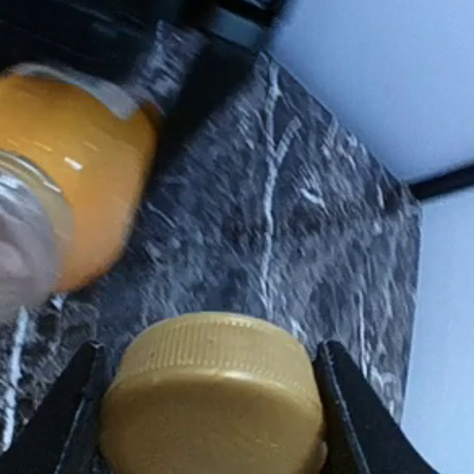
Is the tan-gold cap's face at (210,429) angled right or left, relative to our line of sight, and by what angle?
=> left by 4°
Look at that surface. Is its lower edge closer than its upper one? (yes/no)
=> no
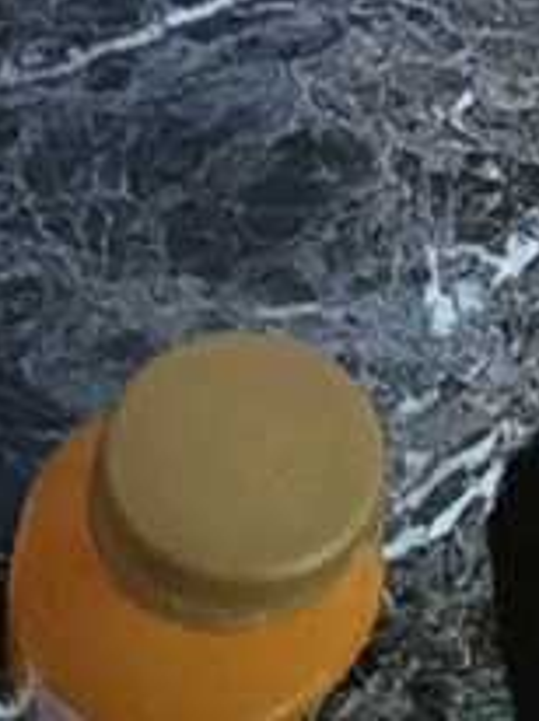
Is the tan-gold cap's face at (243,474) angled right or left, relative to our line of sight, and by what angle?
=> right by 9°
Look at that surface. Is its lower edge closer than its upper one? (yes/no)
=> yes
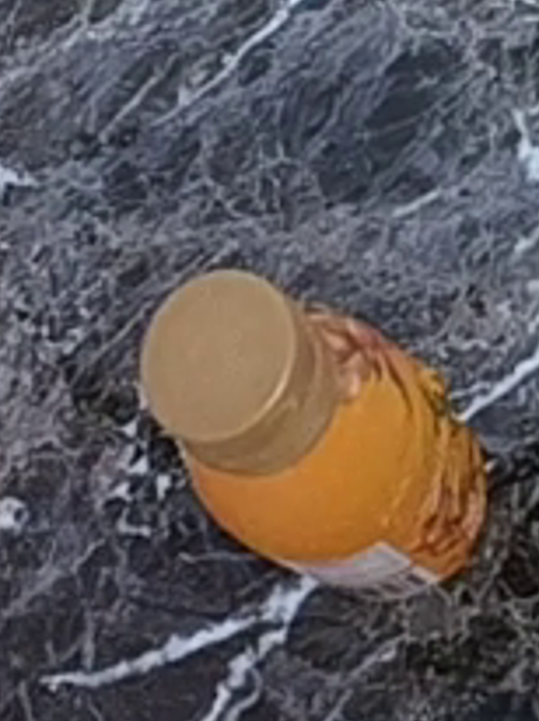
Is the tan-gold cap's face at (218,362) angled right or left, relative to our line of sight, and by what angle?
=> left by 27°
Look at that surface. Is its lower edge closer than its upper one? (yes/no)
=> yes
